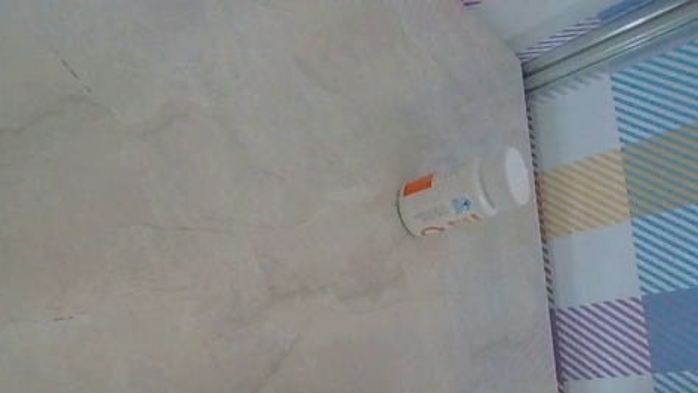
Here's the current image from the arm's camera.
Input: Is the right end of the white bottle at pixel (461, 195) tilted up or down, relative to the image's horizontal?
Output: up
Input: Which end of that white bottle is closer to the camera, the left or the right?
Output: right
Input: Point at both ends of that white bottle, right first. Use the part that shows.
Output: (528, 175) and (399, 214)
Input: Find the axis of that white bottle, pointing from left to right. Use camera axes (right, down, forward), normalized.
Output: x=0.82, y=-0.27, z=-0.50
